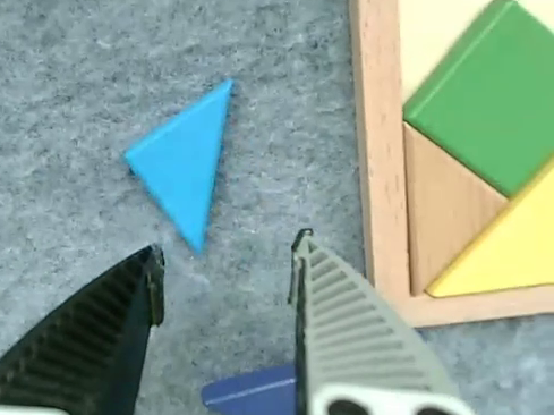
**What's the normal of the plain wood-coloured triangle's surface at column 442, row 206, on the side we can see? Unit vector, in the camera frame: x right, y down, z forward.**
x=0.09, y=0.32, z=-0.94

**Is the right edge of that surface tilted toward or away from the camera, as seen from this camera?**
Away

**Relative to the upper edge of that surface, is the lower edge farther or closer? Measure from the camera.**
Farther

